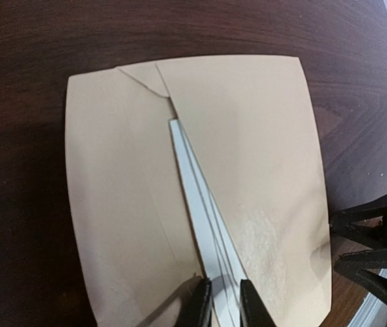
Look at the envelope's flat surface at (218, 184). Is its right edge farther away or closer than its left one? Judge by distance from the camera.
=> farther away
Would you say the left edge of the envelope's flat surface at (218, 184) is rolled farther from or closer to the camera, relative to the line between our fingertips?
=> closer
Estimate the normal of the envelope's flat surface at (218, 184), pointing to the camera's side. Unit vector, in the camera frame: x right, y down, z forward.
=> (0.47, 0.01, -0.88)
